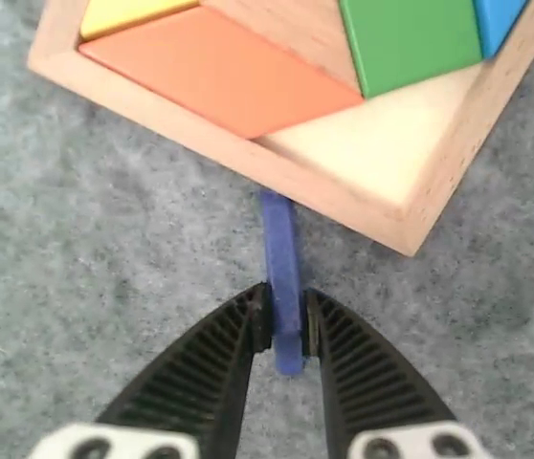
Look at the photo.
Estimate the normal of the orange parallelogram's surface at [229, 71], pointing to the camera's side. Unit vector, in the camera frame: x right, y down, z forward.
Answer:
(0.02, 0.25, -0.97)
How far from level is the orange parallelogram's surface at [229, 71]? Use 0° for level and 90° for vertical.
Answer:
1°
